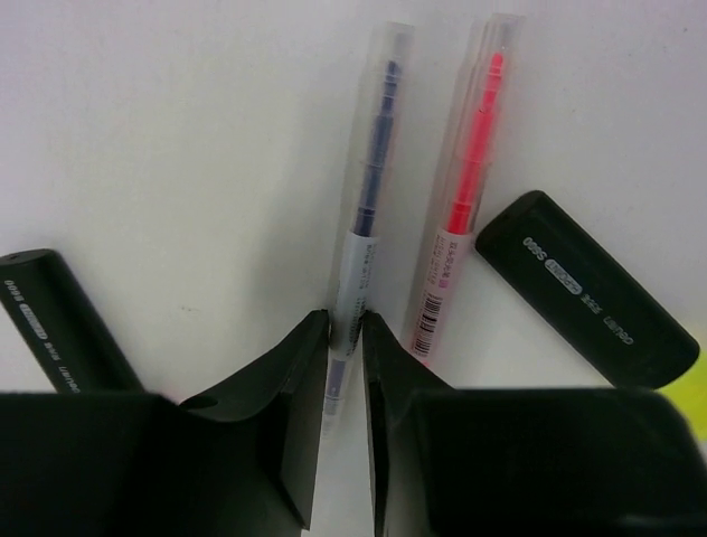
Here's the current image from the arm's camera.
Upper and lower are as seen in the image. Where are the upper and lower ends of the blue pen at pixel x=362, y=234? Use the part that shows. x=400, y=24 and x=327, y=431
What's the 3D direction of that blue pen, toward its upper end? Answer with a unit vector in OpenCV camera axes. (0.16, -0.88, -0.44)
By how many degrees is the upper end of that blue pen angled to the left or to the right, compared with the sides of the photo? 10° to the right
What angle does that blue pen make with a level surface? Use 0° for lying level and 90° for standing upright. 5°
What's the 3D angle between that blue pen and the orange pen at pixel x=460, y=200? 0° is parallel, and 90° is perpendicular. 2°
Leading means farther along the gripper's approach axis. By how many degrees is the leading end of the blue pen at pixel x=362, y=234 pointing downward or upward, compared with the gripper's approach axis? 67° upward
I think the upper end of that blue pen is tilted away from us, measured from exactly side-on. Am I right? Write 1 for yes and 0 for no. 0
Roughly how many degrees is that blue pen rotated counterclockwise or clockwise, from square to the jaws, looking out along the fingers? 11° clockwise
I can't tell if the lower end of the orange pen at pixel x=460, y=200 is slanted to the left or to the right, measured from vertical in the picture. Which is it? To the left
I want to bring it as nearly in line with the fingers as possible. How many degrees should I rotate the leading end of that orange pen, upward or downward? Turn it 65° downward
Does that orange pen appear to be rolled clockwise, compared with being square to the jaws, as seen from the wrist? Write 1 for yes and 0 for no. 1
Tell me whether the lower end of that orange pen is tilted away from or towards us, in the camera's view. Away from us
